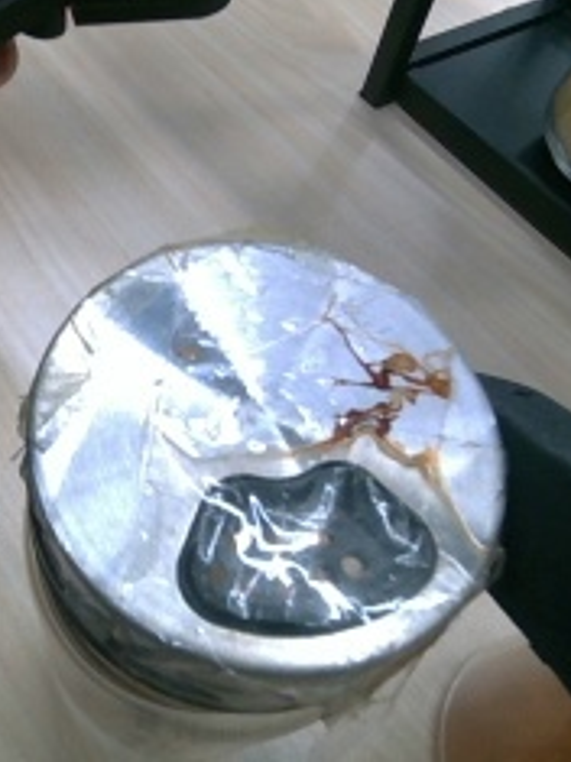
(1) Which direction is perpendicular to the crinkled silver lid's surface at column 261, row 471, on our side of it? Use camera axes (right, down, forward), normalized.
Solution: [0.24, -0.46, -0.85]
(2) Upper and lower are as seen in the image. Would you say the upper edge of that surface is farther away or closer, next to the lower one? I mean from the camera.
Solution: Farther away
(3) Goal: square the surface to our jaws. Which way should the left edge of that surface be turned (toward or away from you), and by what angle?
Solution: Turn it 4° away from me
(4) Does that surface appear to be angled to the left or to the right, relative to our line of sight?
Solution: To the right
